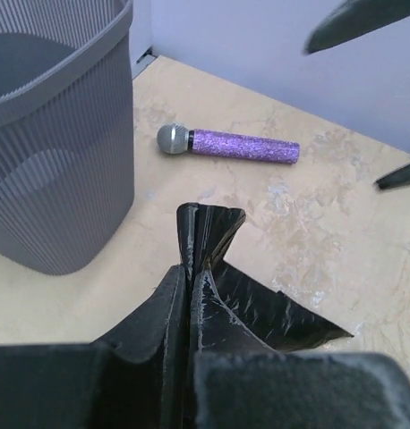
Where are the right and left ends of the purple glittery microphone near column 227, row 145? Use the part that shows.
column 298, row 154 and column 157, row 136

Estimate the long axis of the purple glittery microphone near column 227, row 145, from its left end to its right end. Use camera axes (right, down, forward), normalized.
[0.99, 0.10, 0.11]

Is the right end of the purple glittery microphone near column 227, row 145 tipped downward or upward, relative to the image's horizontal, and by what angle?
7 degrees downward.

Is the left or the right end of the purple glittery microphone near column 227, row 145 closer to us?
The left end.

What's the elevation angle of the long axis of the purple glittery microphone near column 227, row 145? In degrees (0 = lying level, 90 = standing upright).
4 degrees.

